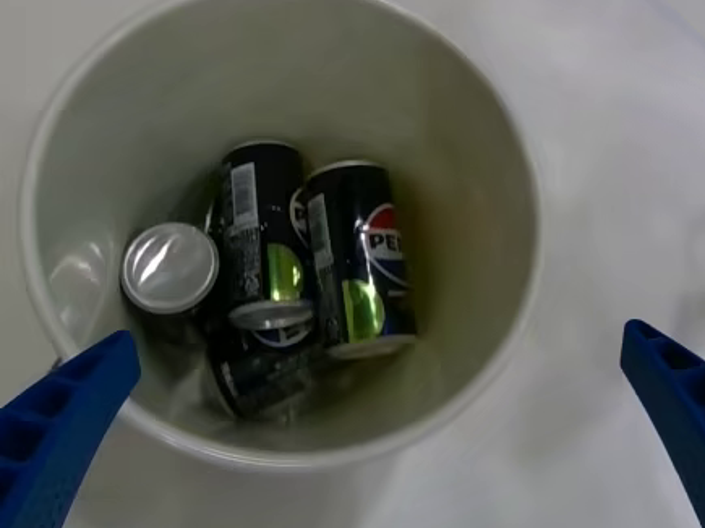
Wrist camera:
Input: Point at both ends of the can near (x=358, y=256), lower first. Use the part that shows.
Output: (x=374, y=355) and (x=343, y=161)
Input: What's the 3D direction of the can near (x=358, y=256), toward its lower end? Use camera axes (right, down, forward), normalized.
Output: (0.15, 0.93, -0.35)
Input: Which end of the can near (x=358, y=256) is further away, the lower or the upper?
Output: Upper.
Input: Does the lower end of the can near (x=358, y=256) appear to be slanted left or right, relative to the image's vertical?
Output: Right.
